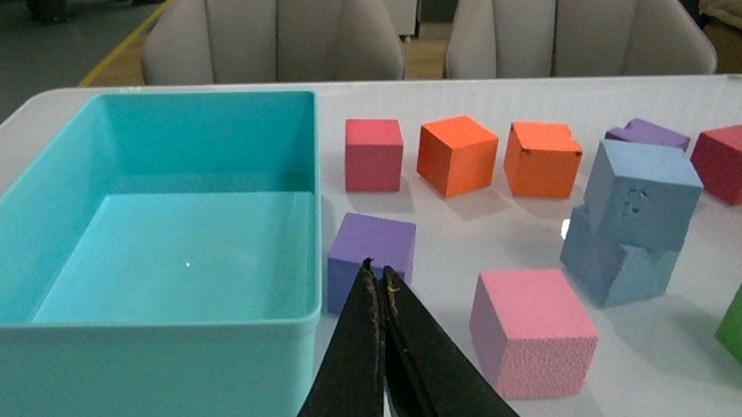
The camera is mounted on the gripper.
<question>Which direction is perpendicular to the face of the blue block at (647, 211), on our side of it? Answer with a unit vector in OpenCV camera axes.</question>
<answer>[-0.21, 0.56, -0.80]</answer>
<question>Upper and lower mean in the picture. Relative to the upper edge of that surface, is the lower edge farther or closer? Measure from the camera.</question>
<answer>Farther.</answer>
